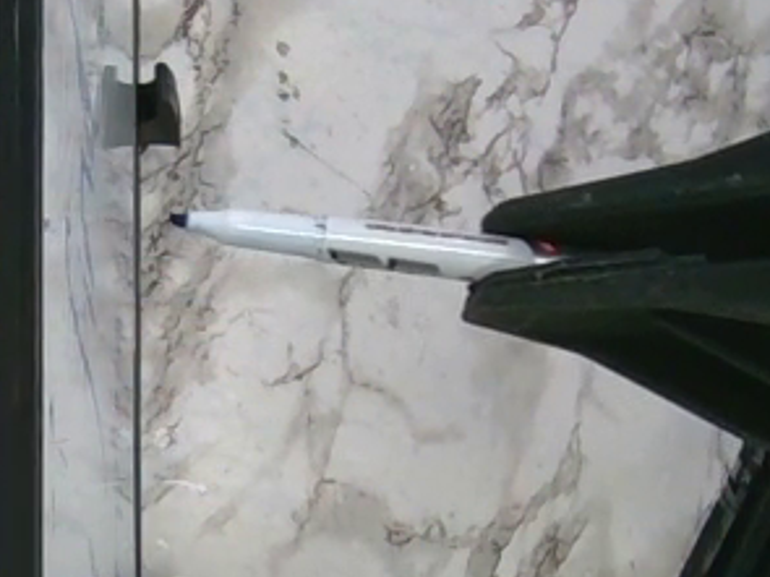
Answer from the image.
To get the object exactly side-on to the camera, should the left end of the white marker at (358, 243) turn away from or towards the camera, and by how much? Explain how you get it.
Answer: Ends: left (170, 220); right (557, 267)
Axis, right to left (right, down, forward): [-0.98, -0.15, -0.15]
Result: turn it away from the camera by 7 degrees
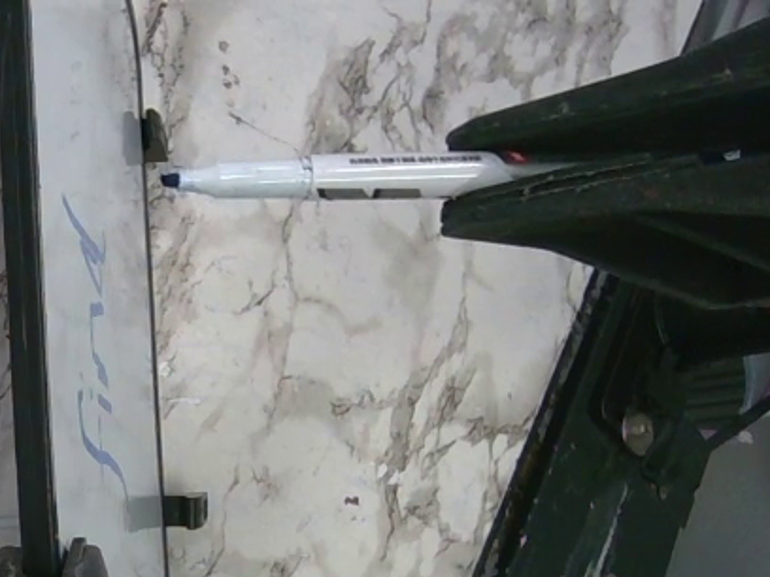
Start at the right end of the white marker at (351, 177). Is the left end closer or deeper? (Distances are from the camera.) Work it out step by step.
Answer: Ends: left (161, 182); right (566, 172)
Axis, right to left (right, down, forward): [-0.94, 0.00, -0.35]
Result: closer
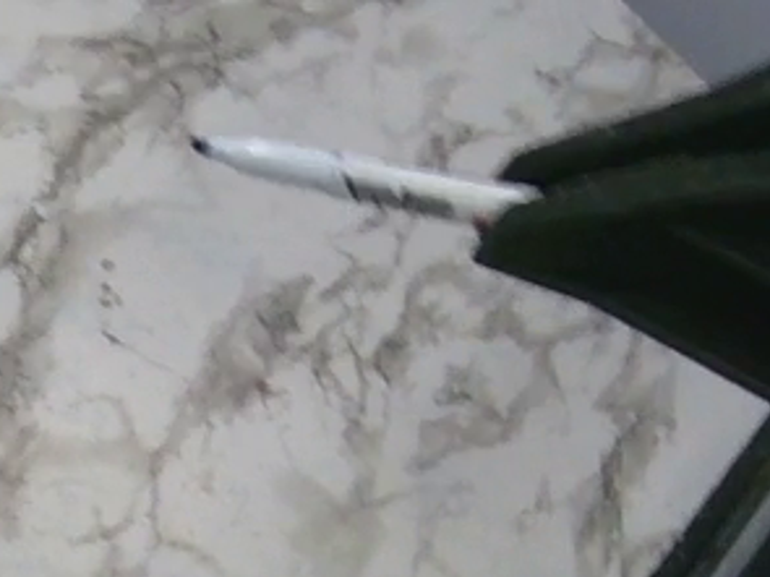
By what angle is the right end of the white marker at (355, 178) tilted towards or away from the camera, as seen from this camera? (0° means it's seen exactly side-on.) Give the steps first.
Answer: Ends: right (529, 214); left (193, 144)
Axis, left to right (right, down, forward): [0.95, 0.27, 0.16]
Result: away by 6 degrees
